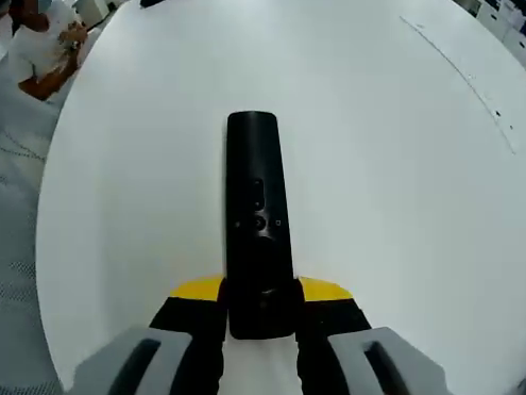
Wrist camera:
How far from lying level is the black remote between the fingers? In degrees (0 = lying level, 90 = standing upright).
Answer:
2°
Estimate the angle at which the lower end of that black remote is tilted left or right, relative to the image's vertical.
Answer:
right by 3°
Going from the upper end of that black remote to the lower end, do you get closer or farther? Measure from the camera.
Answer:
closer
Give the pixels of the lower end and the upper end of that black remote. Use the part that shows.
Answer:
264,338 and 251,112
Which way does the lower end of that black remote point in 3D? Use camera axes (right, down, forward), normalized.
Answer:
(0.06, 0.95, -0.30)
